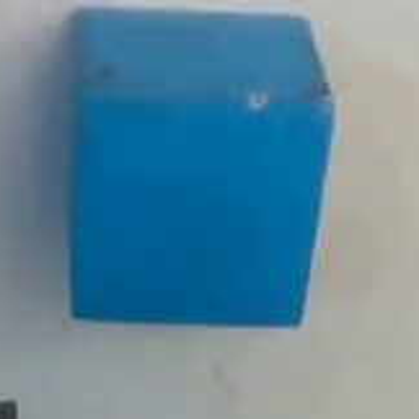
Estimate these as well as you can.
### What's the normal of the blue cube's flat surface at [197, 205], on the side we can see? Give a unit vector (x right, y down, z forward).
x=0.03, y=0.45, z=-0.89

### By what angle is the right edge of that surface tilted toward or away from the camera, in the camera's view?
Away by 2°

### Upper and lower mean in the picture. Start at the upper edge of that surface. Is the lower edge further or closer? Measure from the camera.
Further

